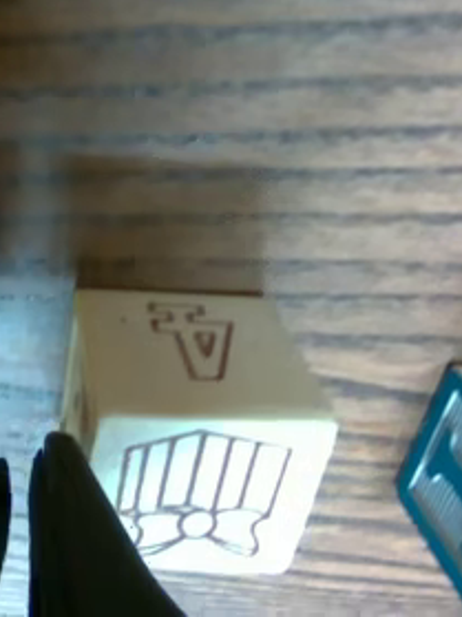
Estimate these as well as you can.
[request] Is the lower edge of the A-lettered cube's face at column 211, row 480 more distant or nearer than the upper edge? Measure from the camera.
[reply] more distant
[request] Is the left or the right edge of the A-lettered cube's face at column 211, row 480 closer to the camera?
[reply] left
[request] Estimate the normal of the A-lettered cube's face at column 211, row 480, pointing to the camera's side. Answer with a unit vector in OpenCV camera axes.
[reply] (0.27, 0.52, -0.81)
